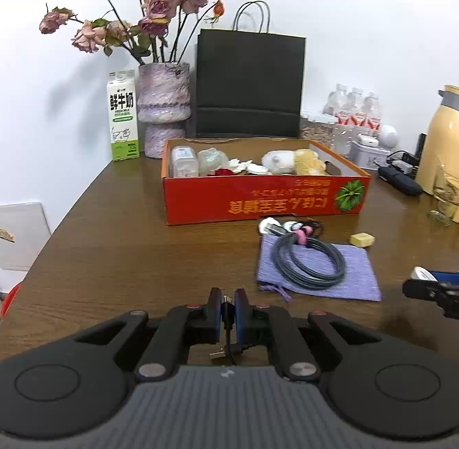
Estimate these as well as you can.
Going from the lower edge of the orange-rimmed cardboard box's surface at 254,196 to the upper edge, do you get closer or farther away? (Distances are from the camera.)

Closer

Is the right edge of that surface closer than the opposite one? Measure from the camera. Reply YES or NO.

NO

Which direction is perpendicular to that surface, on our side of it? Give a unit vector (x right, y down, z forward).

(0.20, 0.57, -0.79)

